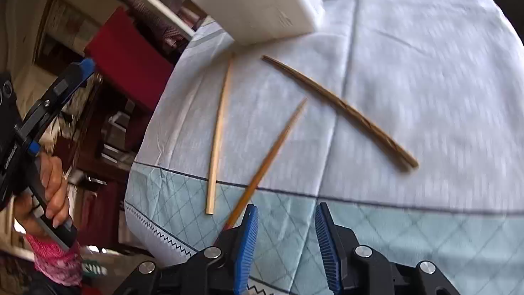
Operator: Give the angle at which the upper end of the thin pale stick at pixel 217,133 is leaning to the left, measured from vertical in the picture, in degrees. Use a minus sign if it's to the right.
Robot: -8
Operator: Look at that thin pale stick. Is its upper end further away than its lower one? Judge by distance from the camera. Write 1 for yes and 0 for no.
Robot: 1
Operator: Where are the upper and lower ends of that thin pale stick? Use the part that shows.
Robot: 232,54 and 209,214
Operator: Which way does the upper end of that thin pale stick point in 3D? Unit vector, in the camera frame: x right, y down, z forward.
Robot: (0.03, -0.91, 0.41)
